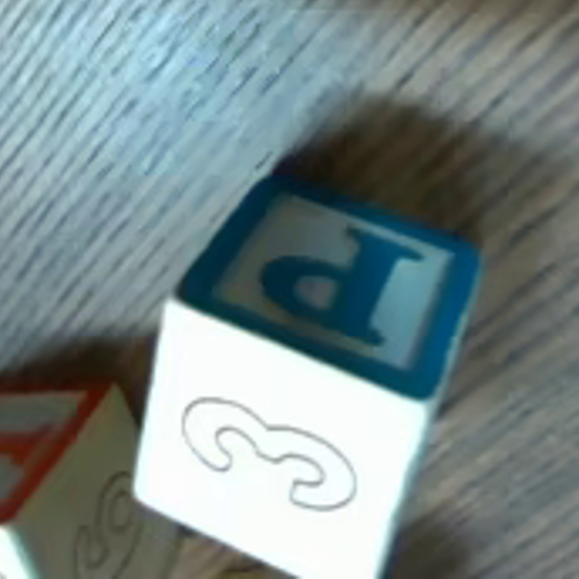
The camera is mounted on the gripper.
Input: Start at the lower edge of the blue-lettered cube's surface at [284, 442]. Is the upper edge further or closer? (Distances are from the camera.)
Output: Closer
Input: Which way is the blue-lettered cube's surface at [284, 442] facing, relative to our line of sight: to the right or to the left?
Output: Left
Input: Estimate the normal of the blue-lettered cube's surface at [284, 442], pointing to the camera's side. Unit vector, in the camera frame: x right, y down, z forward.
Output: (-0.34, 0.54, -0.77)
